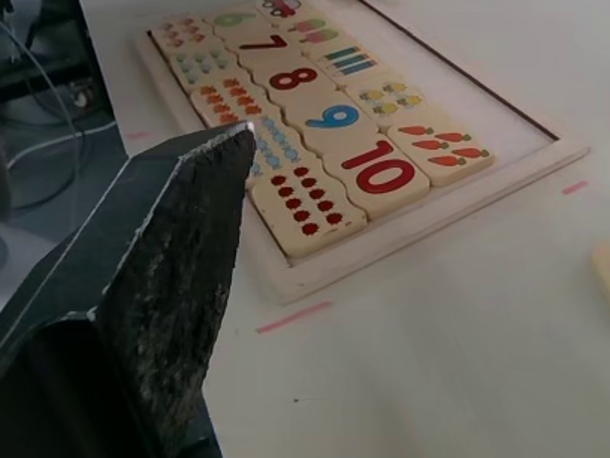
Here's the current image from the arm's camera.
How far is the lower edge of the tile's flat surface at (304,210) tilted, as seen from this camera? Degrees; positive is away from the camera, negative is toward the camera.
-45
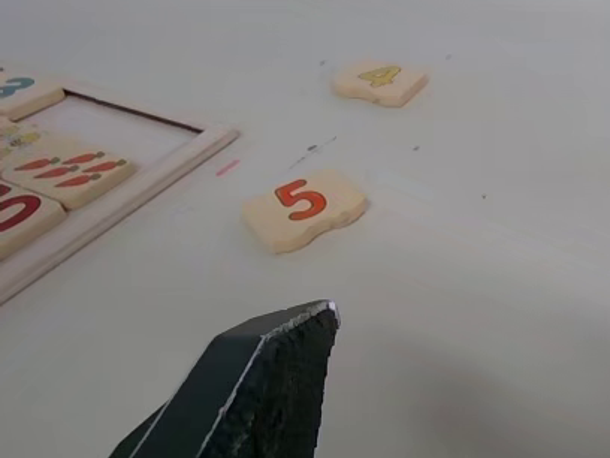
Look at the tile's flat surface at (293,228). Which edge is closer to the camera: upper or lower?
lower
